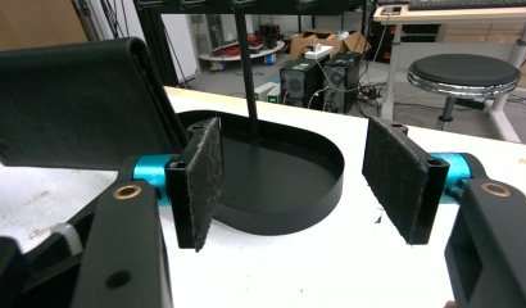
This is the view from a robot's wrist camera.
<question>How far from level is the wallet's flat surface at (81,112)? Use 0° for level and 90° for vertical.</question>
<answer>87 degrees</answer>
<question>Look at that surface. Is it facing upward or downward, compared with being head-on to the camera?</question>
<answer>downward</answer>
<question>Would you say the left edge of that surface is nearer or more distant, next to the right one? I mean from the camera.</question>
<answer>more distant</answer>
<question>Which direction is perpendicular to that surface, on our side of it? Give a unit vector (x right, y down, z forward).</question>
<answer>(-0.26, 0.59, -0.76)</answer>
